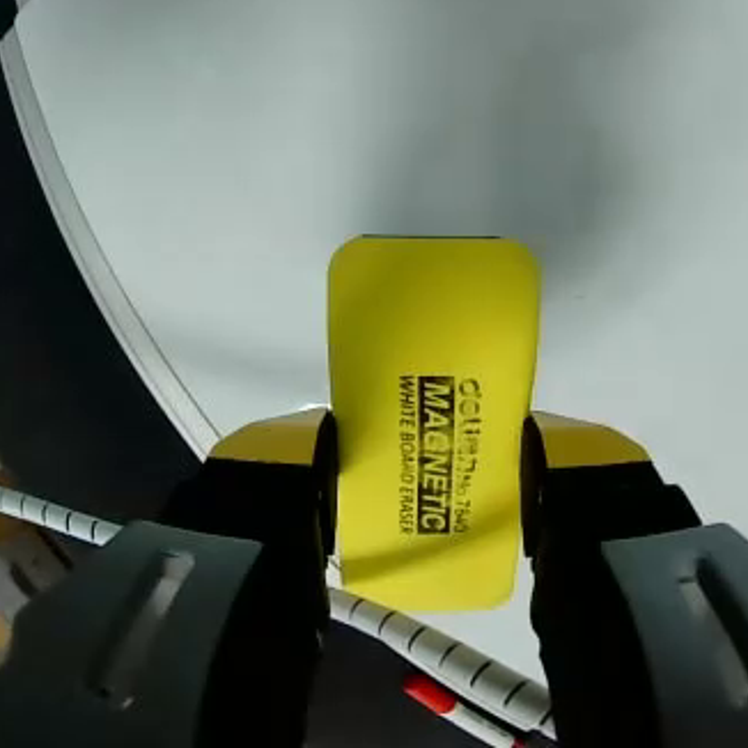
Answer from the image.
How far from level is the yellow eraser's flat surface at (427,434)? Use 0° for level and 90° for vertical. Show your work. Normal (right, down, forward): [-0.10, 0.28, -0.95]
Up: [-0.10, 0.30, -0.95]
Result: 1 deg
